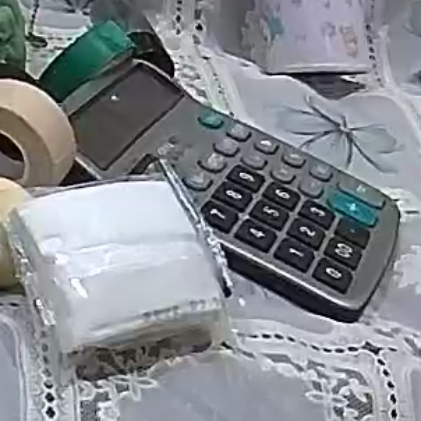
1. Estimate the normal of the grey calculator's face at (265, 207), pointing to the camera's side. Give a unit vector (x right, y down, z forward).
x=0.32, y=-0.81, z=-0.49
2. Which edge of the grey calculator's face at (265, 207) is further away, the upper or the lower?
Upper
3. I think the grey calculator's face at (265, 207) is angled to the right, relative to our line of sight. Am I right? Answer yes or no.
Yes
